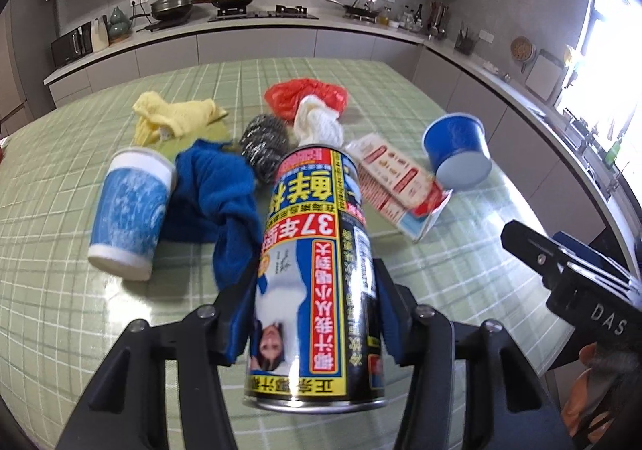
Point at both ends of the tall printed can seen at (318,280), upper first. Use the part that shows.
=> (316,144) and (319,413)
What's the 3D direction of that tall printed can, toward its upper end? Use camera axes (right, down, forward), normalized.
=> (-0.02, -0.82, 0.58)
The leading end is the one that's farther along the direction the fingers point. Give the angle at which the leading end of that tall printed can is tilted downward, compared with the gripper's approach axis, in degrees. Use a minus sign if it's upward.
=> -34
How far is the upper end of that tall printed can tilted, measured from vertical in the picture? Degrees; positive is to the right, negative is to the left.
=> -1
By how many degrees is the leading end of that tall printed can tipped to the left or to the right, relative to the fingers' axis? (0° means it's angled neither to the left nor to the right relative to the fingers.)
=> 0°
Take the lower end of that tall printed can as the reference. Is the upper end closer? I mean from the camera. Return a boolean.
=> False
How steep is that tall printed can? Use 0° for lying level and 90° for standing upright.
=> 1°
